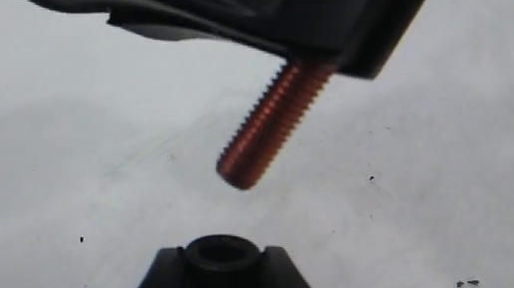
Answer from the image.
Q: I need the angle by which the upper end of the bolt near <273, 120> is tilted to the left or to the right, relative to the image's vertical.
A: right by 34 degrees
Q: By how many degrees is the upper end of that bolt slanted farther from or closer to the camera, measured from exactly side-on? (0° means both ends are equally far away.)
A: closer by 8 degrees
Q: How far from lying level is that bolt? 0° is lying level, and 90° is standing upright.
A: 30 degrees
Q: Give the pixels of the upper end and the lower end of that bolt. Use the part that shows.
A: <317, 53> and <230, 184>
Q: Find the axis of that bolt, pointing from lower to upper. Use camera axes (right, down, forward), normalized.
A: [0.54, -0.82, -0.19]
